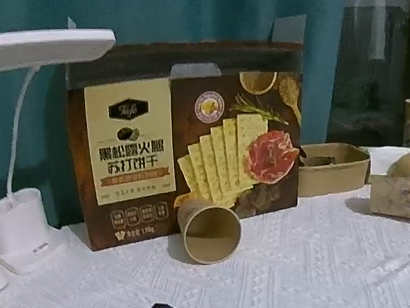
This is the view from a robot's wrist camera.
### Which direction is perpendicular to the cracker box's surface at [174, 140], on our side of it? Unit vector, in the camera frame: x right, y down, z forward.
(0.30, 0.26, -0.92)

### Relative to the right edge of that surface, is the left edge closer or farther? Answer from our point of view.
closer

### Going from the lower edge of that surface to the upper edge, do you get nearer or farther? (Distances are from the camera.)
nearer

